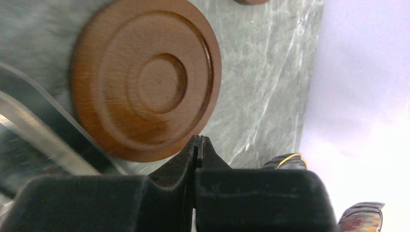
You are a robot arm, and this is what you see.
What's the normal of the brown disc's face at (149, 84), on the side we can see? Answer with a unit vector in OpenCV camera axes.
[0.69, 0.26, -0.68]

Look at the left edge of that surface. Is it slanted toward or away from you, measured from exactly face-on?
toward me

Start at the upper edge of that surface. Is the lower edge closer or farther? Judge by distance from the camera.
farther

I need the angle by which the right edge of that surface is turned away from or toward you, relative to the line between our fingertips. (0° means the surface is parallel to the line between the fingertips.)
away from me by 45 deg

